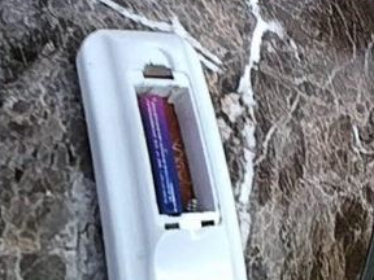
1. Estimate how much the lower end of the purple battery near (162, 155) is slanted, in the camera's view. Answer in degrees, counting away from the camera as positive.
-19
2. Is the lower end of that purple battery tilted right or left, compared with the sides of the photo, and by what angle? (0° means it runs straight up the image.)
11 deg right
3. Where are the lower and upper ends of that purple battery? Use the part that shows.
(172, 215) and (149, 95)
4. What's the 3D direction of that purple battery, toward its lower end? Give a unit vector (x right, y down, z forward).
x=0.20, y=0.92, z=-0.34
